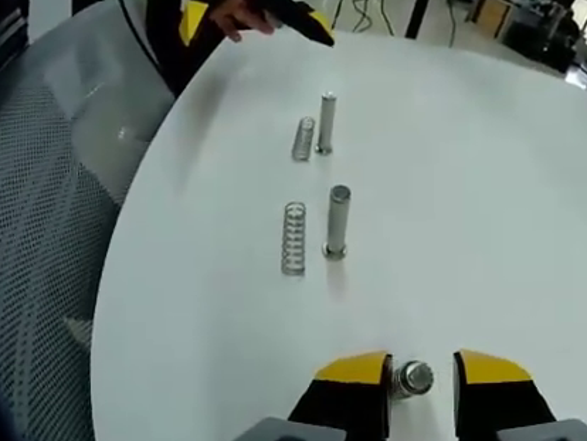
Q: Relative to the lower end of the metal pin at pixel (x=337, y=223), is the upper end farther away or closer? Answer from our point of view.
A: Closer
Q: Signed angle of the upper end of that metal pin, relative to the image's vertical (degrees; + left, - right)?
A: -5
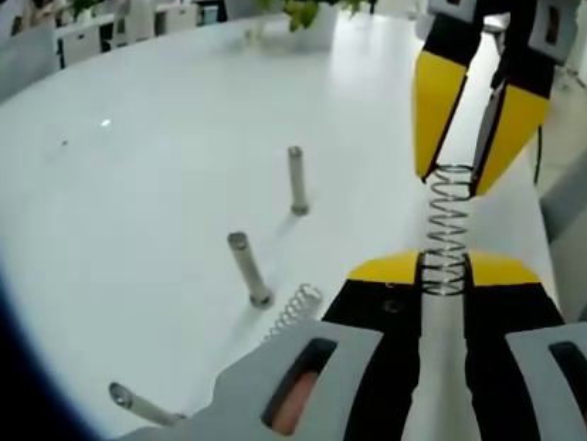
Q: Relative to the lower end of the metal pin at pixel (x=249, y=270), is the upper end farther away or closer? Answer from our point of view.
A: Closer
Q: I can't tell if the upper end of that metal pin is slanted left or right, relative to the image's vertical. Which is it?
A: Left
